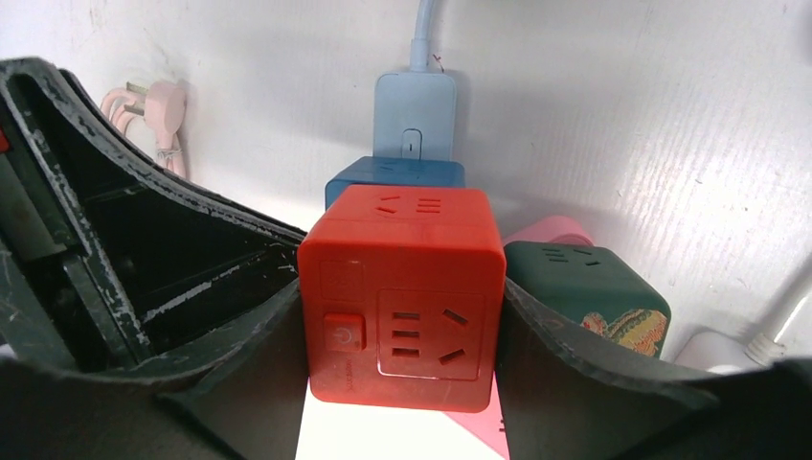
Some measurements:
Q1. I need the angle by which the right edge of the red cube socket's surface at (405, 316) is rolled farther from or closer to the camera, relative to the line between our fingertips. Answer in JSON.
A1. {"direction": "closer", "degrees": 4}

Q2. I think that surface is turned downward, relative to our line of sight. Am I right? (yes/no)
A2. yes

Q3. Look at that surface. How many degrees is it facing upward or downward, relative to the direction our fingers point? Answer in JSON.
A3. {"direction": "up", "degrees": 31}

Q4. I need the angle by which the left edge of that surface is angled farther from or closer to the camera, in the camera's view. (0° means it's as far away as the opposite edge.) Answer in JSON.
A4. {"direction": "farther", "degrees": 5}

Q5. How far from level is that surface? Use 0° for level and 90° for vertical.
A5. 20 deg

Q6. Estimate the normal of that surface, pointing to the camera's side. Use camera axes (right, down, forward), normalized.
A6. (-0.07, 0.33, -0.94)

